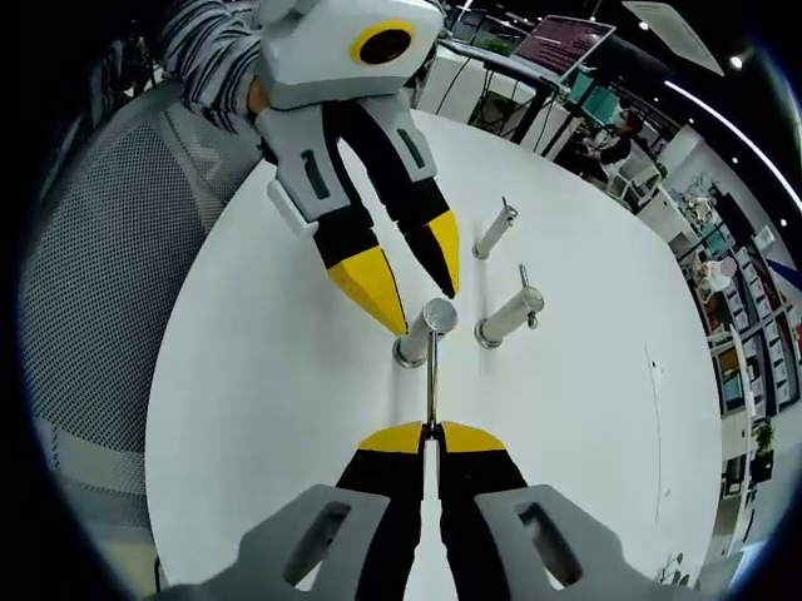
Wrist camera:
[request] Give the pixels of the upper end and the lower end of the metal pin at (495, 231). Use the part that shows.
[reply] (515, 206) and (475, 257)
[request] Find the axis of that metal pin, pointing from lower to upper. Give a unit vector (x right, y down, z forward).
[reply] [0.24, -0.47, -0.85]
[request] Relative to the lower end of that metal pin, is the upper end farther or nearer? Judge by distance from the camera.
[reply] nearer
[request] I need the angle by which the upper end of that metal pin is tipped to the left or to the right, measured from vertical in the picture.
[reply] 38° to the right
